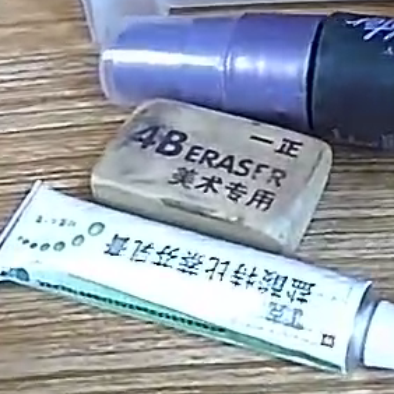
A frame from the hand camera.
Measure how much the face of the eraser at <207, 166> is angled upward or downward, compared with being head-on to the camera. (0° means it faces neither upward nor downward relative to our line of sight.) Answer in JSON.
{"direction": "up", "degrees": 41}
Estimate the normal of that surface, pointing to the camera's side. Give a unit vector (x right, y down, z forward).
[-0.11, -0.63, -0.77]
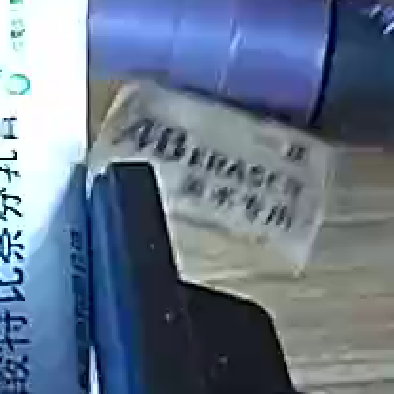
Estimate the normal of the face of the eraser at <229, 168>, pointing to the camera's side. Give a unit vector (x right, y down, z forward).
[0.18, -0.49, -0.85]
